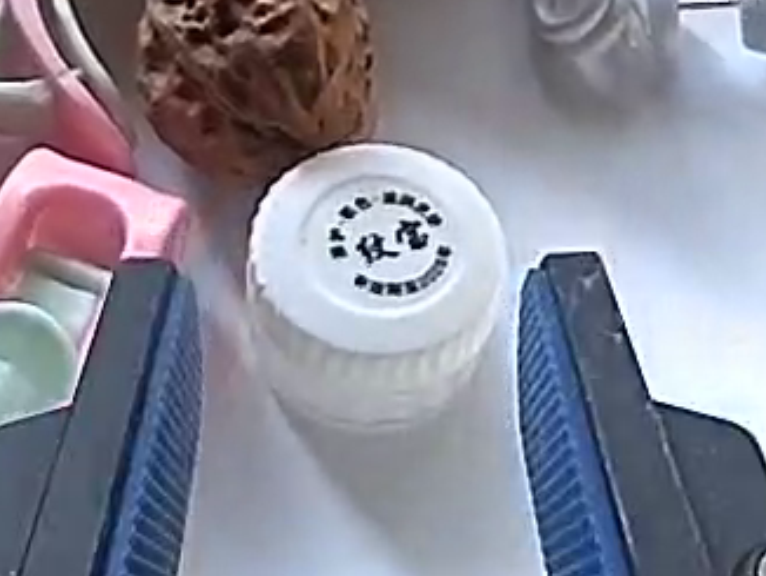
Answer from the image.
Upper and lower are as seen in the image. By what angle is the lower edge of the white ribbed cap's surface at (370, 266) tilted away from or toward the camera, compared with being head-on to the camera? 31 degrees toward
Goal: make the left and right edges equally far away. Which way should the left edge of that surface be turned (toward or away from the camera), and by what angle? Turn it 5 degrees away from the camera
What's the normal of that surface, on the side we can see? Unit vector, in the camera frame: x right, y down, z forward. [0.09, -0.50, -0.86]
